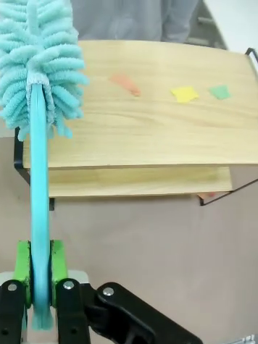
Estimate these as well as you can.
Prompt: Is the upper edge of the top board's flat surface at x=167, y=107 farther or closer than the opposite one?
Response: Farther.

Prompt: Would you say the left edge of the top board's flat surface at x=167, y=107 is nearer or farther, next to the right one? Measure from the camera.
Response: Nearer.

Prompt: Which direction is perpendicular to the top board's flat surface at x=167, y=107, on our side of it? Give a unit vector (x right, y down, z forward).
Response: [0.19, -0.29, -0.94]

